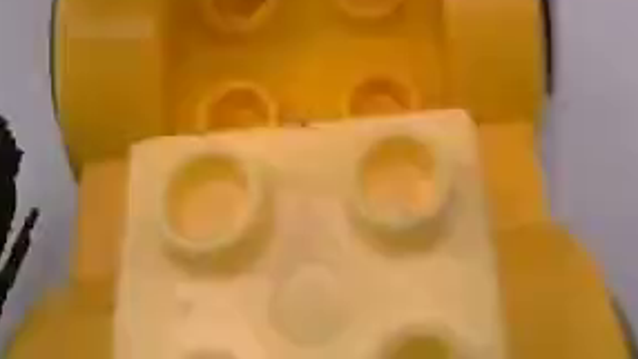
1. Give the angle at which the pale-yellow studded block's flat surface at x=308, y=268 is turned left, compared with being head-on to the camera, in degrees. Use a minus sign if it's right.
4
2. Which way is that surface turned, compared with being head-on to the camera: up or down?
Up
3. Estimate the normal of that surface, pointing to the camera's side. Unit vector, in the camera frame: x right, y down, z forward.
[-0.06, -0.38, -0.92]
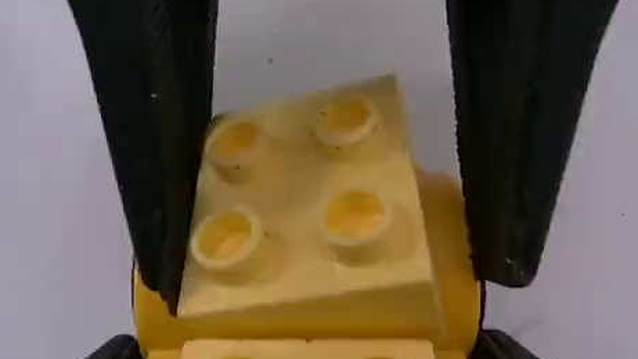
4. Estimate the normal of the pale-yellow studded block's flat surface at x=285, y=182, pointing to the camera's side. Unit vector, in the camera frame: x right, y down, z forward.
[-0.18, -0.47, -0.86]
